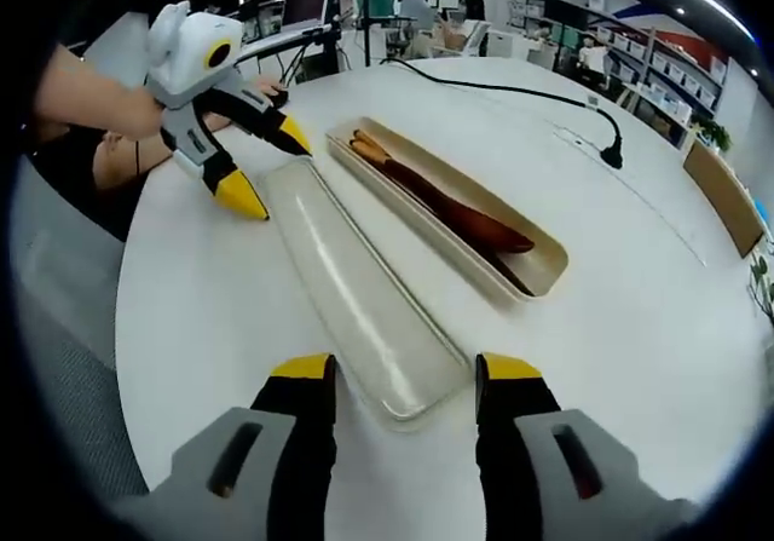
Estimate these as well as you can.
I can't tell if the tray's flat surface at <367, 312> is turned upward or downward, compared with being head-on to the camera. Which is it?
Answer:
Up
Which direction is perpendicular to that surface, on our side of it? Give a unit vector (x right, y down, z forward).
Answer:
[-0.07, -0.53, -0.85]
